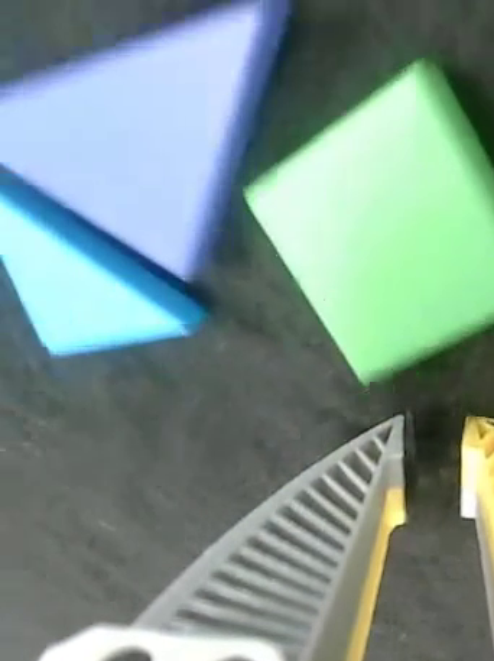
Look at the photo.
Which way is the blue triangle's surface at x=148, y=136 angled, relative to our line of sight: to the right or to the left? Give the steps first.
Normal (right, down, forward): [-0.54, 0.36, -0.76]
Result: Left
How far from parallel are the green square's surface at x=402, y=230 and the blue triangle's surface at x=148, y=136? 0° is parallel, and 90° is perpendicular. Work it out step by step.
Normal (right, down, forward): [-0.53, 0.37, -0.77]
Other normal: [-0.54, 0.36, -0.76]
Result: 1°
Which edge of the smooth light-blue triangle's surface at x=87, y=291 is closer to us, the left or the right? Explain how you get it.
Normal (right, down, forward): [-0.55, 0.37, -0.75]
Result: Right
